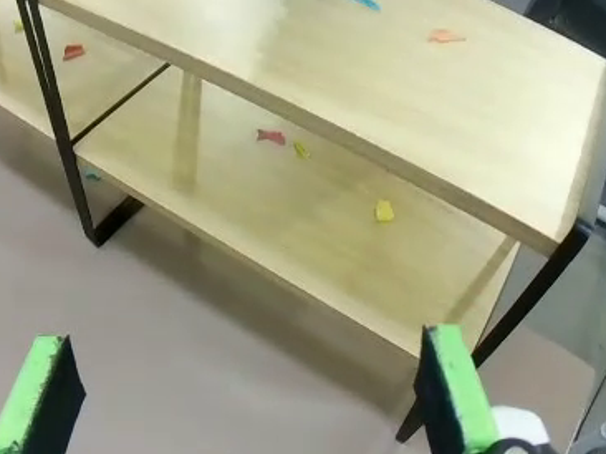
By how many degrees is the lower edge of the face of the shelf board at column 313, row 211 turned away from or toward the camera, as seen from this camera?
Toward the camera by 38°
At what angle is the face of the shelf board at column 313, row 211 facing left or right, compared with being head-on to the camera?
Right by 8°
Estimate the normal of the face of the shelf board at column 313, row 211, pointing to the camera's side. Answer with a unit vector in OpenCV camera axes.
x=0.10, y=-0.59, z=-0.80
